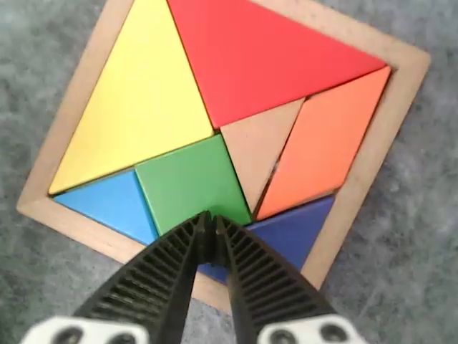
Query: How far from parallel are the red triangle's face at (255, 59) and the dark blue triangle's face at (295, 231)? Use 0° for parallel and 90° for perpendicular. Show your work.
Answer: Normal (right, down, forward): [-0.06, 0.03, -1.00]
Other normal: [-0.06, 0.07, -1.00]
Result: 2 degrees
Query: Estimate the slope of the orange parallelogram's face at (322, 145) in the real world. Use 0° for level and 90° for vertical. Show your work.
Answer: Normal (right, down, forward): [-0.05, 0.04, -1.00]
Up: [-0.05, 0.04, -1.00]
Result: 0 degrees
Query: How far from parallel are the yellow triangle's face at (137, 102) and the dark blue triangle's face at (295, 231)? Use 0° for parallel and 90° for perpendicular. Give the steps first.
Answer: Normal (right, down, forward): [-0.06, 0.04, -1.00]
Other normal: [-0.06, 0.07, -1.00]
Result: 2 degrees
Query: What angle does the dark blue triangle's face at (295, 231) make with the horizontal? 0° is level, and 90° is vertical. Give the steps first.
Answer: Normal (right, down, forward): [-0.06, 0.07, -1.00]
Up: [-0.05, 0.04, -1.00]
Result: 2 degrees
